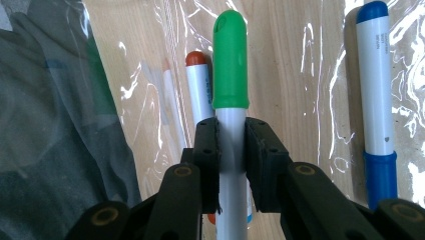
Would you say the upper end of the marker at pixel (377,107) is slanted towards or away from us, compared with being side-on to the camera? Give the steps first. Ends: upper (372,2); lower (383,211)
Axis, lower to upper (right, down, forward): (-0.18, -0.97, -0.17)
Result: Towards us
